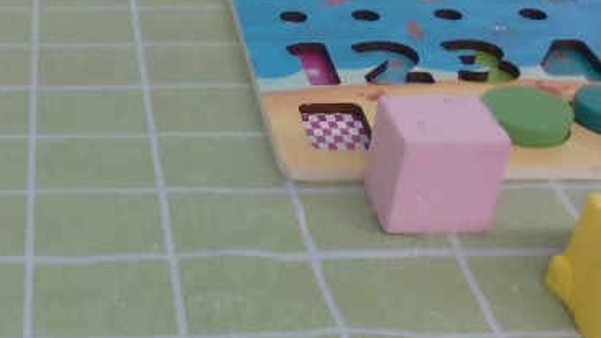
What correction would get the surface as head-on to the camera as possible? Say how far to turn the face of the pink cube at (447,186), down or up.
turn it 32° up
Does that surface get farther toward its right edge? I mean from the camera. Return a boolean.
true
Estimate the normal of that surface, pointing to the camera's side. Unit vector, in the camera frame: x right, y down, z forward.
[0.20, 0.49, -0.85]
